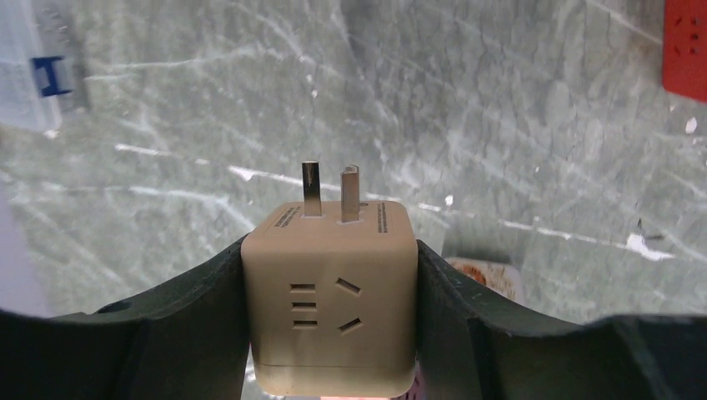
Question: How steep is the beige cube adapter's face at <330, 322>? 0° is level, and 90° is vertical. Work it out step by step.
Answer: Normal (right, down, forward): [-0.07, 0.23, -0.97]
Up: [-0.24, 0.43, -0.87]
Result: 16°

